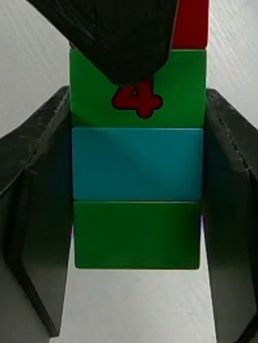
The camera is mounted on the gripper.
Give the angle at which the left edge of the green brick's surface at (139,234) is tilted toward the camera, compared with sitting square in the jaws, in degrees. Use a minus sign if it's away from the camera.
0

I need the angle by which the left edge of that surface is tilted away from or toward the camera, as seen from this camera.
1° away

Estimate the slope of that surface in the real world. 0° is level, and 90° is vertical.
27°

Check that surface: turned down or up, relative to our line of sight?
down

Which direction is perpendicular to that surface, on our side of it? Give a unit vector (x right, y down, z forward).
x=-0.04, y=0.48, z=-0.88

